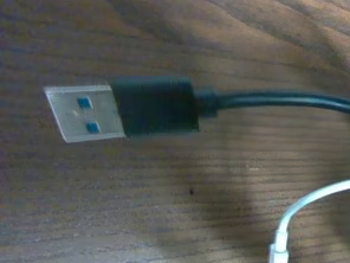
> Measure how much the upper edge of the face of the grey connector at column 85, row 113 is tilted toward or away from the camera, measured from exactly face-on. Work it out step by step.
Normal (right, down, forward): (0.19, -0.10, -0.98)
Result: Away by 7°
